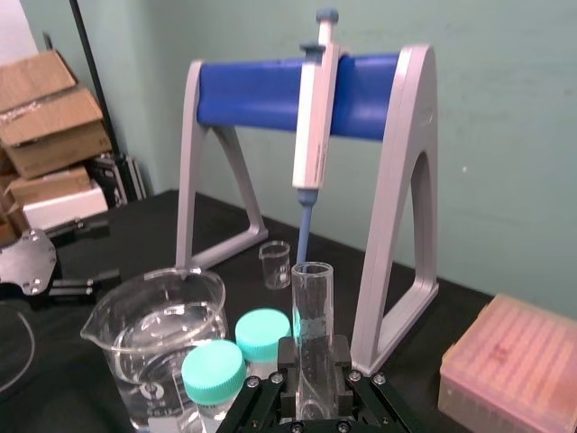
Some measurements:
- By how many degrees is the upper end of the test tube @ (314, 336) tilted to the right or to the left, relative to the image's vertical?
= 0°.
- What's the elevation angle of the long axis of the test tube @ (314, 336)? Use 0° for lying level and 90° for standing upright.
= 70°.
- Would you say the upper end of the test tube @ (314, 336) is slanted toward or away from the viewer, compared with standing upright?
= Away.
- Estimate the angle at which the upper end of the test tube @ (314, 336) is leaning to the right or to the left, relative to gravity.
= Right by 3°.
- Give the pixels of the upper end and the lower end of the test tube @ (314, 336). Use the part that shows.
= (314, 261) and (314, 419)
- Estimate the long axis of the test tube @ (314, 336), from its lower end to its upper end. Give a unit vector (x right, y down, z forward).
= [-0.01, -1.00, -0.06]
